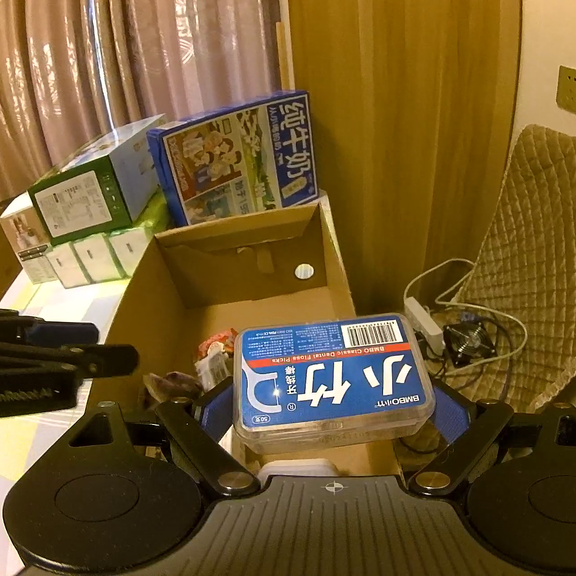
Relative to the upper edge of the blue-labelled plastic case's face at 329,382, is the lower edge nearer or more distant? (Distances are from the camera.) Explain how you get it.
Normal (right, down, forward): x=-0.09, y=-0.69, z=-0.71
Result: nearer
